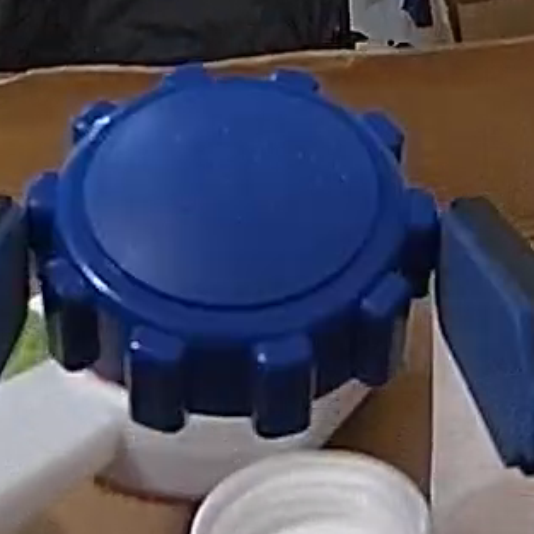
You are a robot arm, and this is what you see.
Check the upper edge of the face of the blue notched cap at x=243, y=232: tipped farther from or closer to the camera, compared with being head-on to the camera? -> farther from the camera
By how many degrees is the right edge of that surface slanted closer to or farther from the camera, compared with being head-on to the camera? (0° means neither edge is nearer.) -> 1° farther from the camera
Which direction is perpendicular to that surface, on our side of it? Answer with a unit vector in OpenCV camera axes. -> [0.02, -0.61, -0.79]
